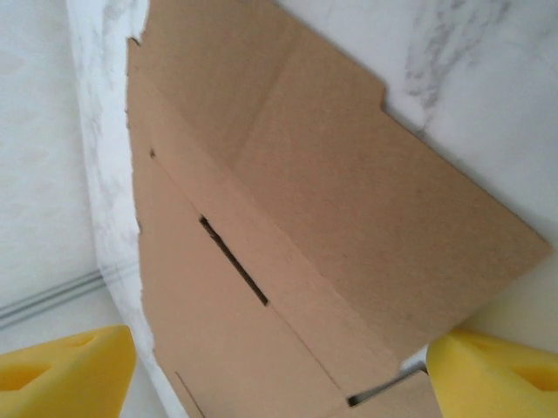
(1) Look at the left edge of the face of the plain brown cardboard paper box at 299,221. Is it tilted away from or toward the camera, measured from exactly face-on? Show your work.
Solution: Normal (right, down, forward): x=-0.77, y=0.32, z=-0.56
Result: Away.
